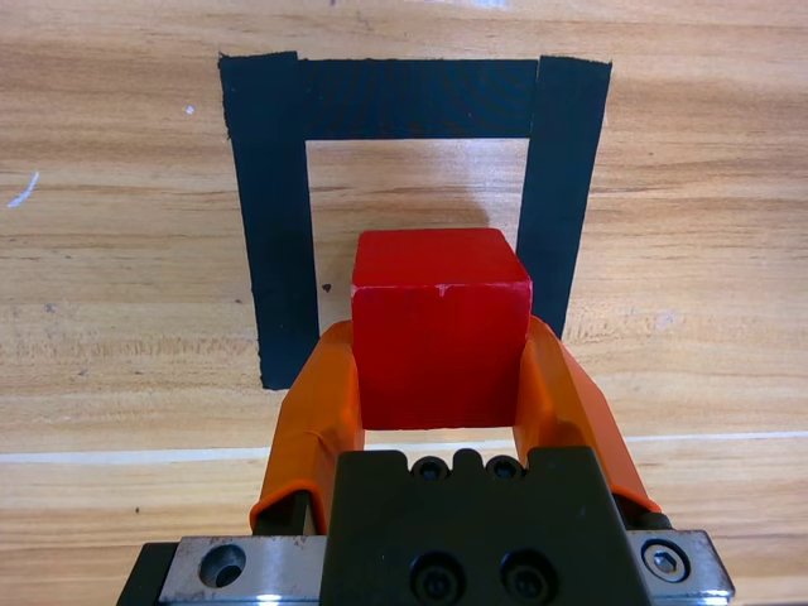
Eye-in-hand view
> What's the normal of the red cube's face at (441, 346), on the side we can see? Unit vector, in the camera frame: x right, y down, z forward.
[0.05, 0.45, -0.89]
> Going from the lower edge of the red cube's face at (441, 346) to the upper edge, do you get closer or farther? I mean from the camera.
closer
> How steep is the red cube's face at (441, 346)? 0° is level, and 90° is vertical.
1 degree
